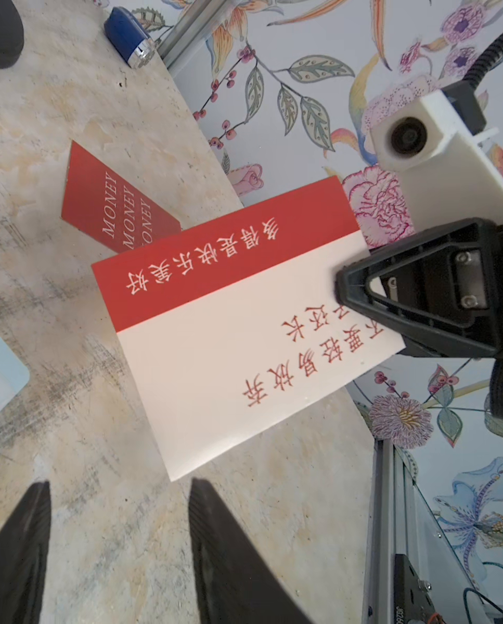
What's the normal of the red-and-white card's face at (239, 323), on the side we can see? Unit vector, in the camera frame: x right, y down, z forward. (0.55, -0.12, -0.82)
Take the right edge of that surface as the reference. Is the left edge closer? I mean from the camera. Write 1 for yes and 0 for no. 1
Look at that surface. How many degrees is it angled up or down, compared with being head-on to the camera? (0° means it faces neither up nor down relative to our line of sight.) up by 7°
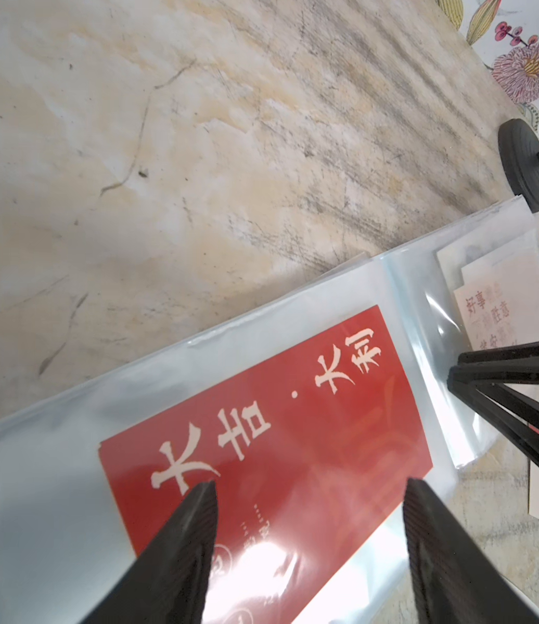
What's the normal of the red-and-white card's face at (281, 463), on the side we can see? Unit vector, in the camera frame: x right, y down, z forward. (0.45, -0.20, -0.87)
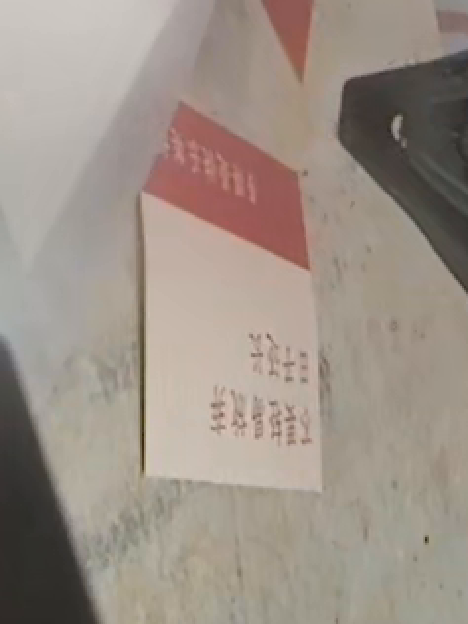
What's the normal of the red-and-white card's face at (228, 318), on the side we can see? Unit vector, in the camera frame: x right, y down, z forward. (0.94, -0.06, -0.34)
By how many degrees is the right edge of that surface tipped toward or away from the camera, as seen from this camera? away from the camera by 70°
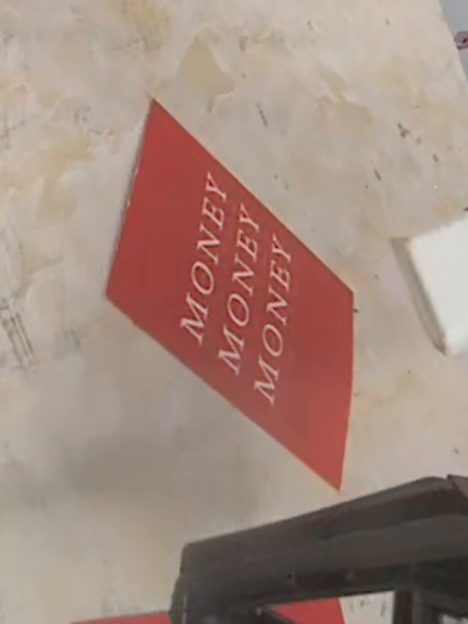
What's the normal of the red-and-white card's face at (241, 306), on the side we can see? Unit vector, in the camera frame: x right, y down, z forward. (0.78, -0.23, -0.58)
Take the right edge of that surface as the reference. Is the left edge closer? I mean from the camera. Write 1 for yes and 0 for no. 1
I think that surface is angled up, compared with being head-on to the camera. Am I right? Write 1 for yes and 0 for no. 1
